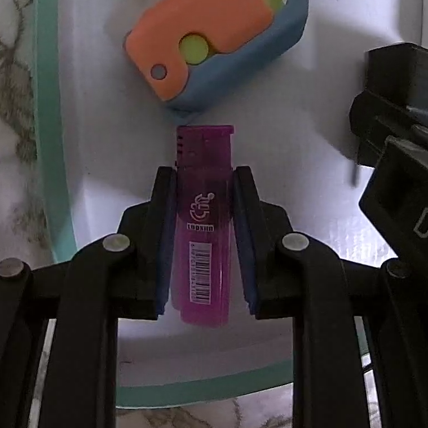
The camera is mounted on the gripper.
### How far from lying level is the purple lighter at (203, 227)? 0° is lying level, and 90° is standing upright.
4 degrees

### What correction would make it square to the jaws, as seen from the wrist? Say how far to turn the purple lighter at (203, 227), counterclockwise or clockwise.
0 degrees

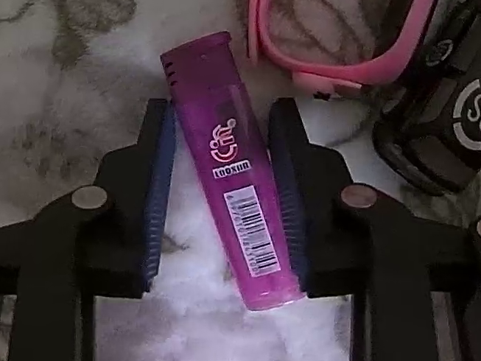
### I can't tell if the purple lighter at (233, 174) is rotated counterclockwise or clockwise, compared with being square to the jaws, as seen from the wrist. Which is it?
counterclockwise

